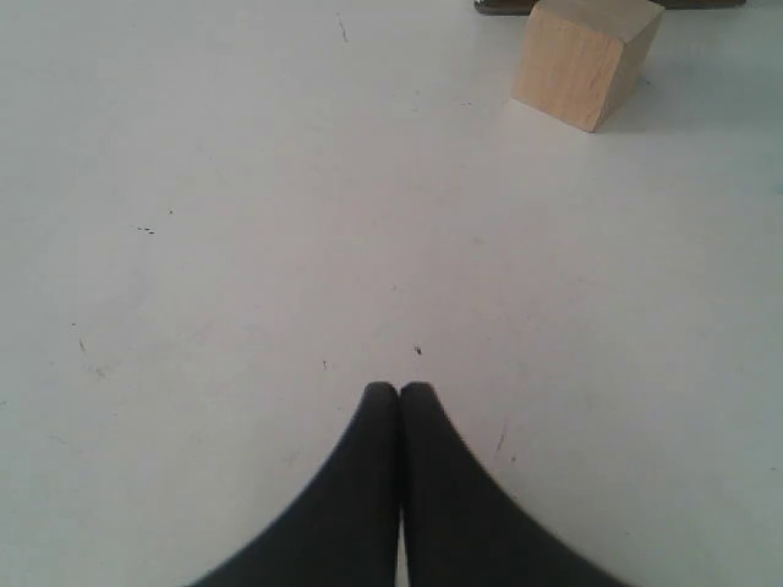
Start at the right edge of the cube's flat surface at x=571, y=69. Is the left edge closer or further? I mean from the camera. Further.
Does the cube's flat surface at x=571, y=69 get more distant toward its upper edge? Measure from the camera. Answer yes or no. No.
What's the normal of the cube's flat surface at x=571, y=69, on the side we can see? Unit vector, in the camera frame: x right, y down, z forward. (-0.53, 0.53, -0.66)
